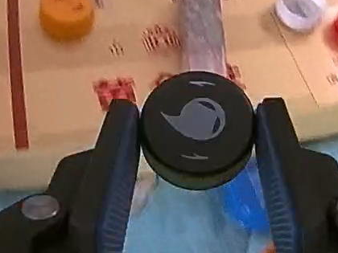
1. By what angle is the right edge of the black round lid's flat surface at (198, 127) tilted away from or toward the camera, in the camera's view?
Toward the camera by 1 degree
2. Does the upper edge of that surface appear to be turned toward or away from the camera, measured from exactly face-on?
Away from the camera
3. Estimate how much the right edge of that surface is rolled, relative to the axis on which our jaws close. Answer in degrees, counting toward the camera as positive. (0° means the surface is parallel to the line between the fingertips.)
1
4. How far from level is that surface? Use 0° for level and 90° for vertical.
14 degrees
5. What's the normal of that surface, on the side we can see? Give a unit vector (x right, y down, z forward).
[-0.06, -0.40, -0.91]
